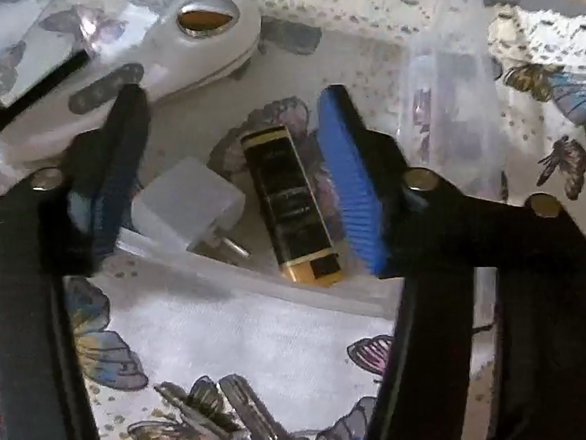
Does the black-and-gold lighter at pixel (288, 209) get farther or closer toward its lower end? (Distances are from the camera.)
Closer.
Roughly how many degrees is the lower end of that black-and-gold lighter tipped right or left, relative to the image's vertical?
20° right.
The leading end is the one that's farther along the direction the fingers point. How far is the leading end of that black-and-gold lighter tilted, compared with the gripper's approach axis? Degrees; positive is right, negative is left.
-16
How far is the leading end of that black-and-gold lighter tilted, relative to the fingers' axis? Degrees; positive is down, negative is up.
-28
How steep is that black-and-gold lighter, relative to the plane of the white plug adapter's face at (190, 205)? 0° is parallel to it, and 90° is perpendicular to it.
14°.
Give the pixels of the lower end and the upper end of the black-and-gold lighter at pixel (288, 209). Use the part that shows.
(317, 289) and (260, 129)
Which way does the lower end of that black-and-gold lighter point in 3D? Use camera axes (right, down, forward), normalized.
[0.32, 0.91, -0.25]
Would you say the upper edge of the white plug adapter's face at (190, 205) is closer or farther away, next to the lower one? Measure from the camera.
Farther away.
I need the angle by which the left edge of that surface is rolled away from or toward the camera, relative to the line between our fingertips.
6° toward.
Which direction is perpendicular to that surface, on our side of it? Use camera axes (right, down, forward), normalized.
[0.19, -0.56, -0.81]
